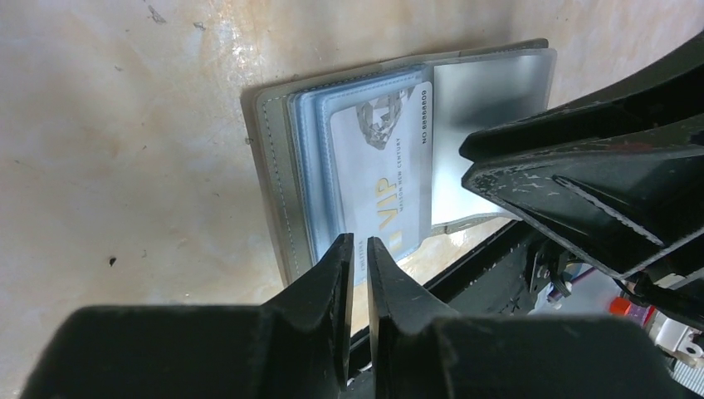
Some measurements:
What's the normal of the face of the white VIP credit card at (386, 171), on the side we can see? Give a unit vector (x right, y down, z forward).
x=0.57, y=0.39, z=-0.72
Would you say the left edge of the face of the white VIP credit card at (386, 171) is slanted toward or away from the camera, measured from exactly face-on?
Toward the camera
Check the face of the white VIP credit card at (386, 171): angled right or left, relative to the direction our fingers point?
Right
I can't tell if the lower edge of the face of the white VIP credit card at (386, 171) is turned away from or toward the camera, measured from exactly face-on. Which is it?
Away from the camera
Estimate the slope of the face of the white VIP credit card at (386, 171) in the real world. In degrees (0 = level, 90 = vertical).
3 degrees
